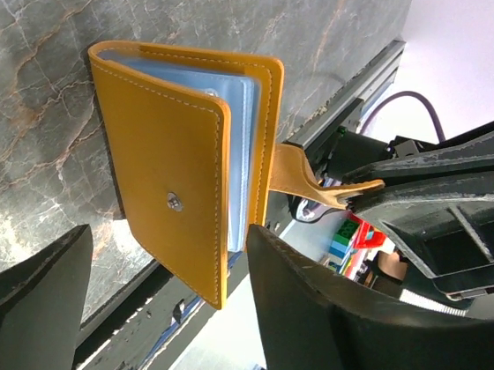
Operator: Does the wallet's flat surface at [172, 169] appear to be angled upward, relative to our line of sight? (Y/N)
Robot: N
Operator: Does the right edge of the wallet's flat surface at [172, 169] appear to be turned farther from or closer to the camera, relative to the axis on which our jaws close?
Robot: closer to the camera
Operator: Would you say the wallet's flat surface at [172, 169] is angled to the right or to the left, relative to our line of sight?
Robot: to the left
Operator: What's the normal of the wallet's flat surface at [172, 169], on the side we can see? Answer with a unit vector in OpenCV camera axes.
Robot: [-0.66, 0.47, -0.59]
